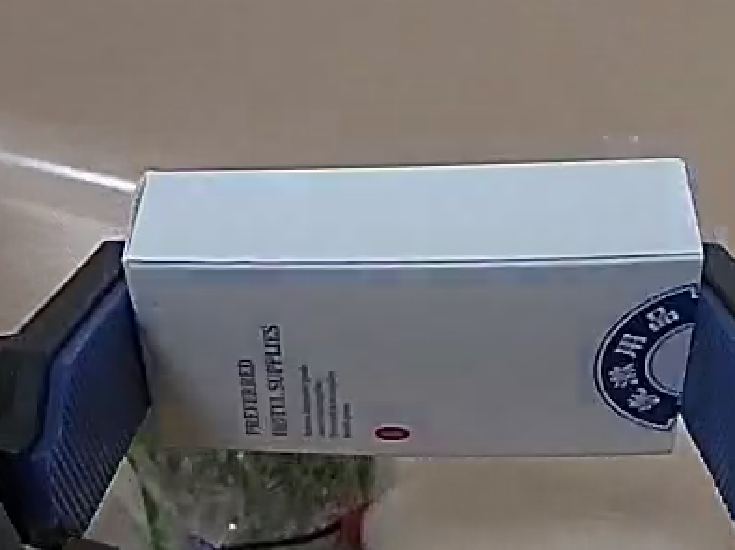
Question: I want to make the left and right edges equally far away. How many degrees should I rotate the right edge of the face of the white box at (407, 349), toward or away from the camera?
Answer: 0 degrees

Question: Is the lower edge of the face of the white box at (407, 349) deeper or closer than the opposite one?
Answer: deeper

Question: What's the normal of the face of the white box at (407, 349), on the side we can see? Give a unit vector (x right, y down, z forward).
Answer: x=-0.03, y=0.61, z=-0.79

